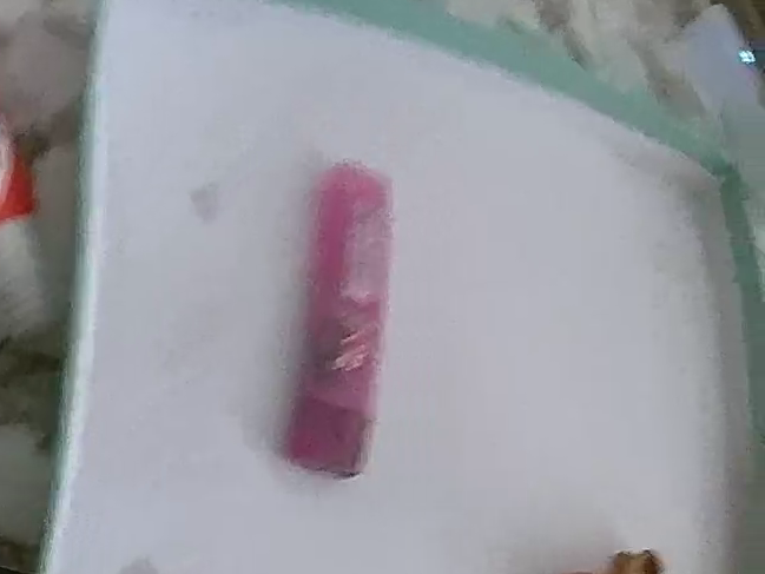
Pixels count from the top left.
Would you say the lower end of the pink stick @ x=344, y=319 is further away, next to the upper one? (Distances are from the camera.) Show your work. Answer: Ends: lower x=321, y=474; upper x=353, y=163
Axis, upper to lower (right, down, forward): [-0.07, 0.91, -0.41]
Result: No
